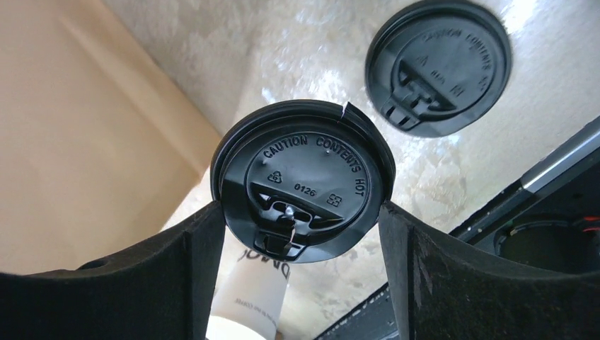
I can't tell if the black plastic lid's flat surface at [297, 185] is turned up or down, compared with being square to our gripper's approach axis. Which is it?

up

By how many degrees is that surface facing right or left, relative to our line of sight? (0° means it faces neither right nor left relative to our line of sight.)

5° left

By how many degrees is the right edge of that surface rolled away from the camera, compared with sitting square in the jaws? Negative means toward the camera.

-3

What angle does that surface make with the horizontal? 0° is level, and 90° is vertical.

19°

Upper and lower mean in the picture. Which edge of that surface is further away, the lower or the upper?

the lower edge

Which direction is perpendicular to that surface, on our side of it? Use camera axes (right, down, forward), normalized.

x=-0.07, y=0.43, z=-0.90

